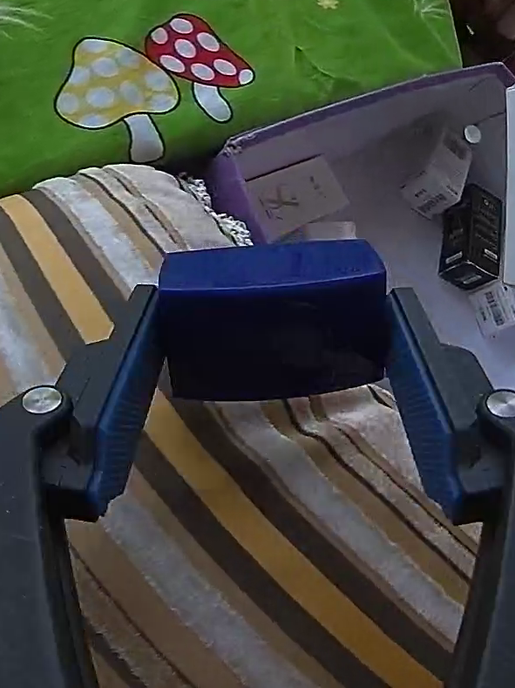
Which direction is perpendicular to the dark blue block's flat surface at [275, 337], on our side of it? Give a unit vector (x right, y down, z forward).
(0.01, 0.55, -0.83)
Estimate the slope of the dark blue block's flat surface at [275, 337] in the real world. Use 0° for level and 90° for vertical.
50 deg
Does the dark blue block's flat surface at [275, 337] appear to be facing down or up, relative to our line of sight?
down
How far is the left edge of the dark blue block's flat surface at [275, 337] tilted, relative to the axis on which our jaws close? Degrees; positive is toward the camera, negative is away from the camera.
1
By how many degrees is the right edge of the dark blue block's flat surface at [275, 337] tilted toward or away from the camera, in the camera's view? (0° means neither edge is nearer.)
away from the camera by 3 deg
